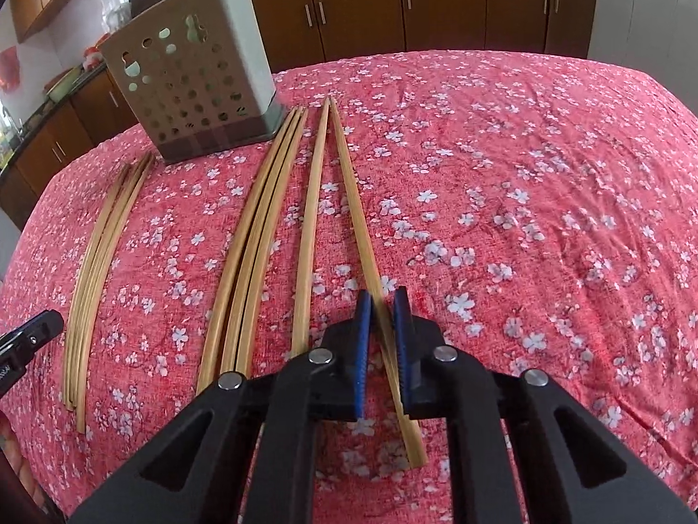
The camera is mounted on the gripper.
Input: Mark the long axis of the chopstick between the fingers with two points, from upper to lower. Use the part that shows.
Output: x=333, y=98 and x=418, y=467
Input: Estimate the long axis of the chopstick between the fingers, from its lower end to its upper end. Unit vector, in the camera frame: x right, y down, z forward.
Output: [-0.15, -0.84, 0.52]
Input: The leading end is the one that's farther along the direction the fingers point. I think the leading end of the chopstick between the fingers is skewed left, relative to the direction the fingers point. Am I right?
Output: Yes.
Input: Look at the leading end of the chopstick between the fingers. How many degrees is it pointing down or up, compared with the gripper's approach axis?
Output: Up by 37 degrees.
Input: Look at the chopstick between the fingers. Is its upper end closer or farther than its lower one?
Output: Farther.
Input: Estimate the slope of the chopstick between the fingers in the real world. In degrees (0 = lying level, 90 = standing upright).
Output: 1 degree.
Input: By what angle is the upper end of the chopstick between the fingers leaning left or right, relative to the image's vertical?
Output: Left by 13 degrees.
